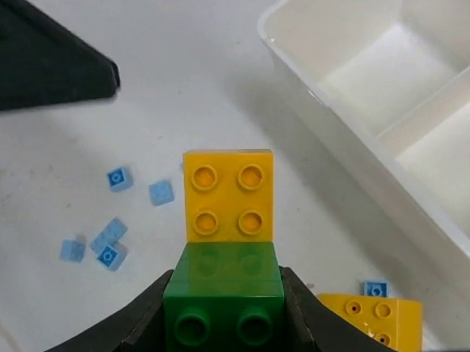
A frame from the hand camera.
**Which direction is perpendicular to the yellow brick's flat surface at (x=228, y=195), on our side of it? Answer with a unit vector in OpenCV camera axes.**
(-0.02, 0.00, -1.00)

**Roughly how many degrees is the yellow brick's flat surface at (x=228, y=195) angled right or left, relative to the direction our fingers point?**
1° right

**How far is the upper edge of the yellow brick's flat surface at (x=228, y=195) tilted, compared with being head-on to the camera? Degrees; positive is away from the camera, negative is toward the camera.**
-3

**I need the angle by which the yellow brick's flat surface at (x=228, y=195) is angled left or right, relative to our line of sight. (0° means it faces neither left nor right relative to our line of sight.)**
2° left

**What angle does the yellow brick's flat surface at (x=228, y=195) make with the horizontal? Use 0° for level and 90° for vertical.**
26°

